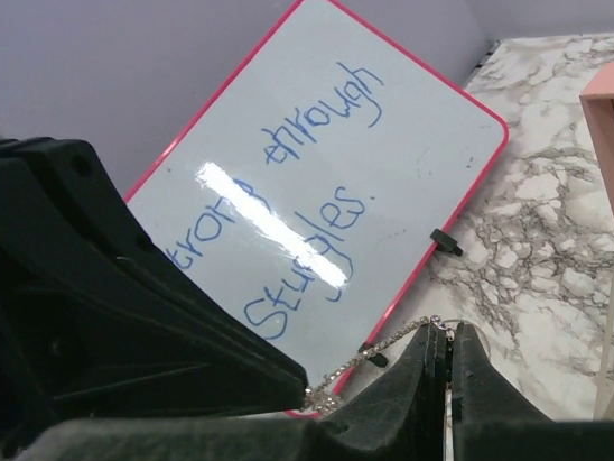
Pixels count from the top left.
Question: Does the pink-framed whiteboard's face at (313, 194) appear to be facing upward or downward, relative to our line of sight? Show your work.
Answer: Normal (right, down, forward): [-0.11, -0.20, -0.97]
Result: up

